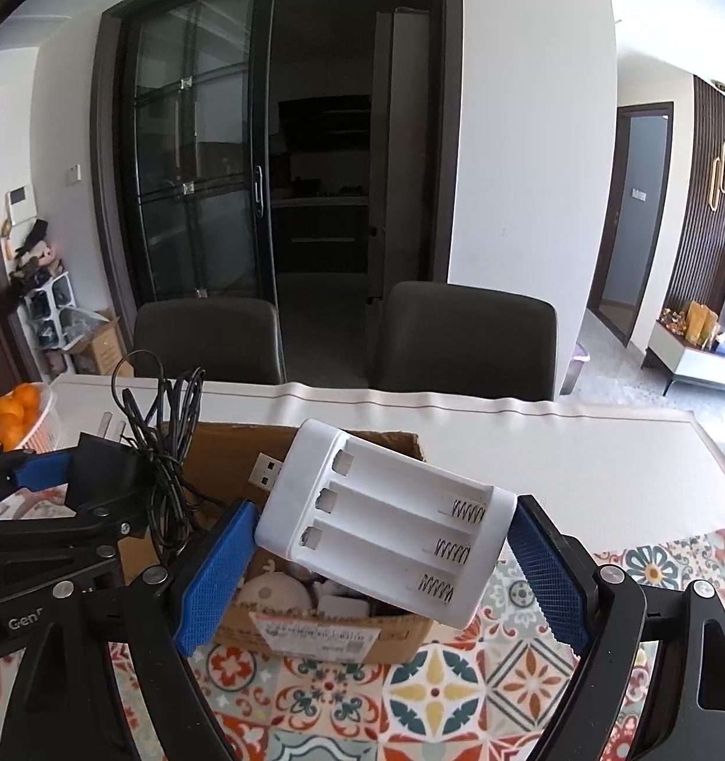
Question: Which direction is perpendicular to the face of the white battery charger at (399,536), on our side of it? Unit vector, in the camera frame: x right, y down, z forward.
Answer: [-0.14, -0.39, -0.91]

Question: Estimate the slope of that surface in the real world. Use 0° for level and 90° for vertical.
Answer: 34 degrees

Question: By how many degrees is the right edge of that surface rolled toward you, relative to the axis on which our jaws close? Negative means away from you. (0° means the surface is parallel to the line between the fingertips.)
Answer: 5

